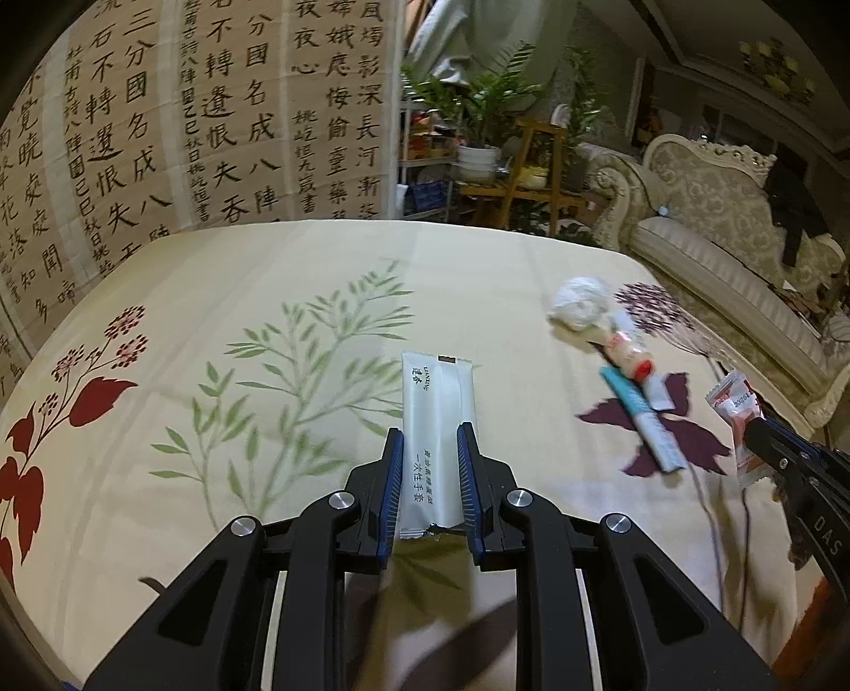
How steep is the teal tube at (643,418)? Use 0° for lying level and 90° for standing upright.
6 degrees
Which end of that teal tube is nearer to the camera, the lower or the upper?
lower
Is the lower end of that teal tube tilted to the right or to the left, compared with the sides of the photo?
right
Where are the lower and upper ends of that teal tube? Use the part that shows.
(678,474) and (604,364)
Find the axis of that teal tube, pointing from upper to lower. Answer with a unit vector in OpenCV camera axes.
[0.14, 0.60, -0.79]
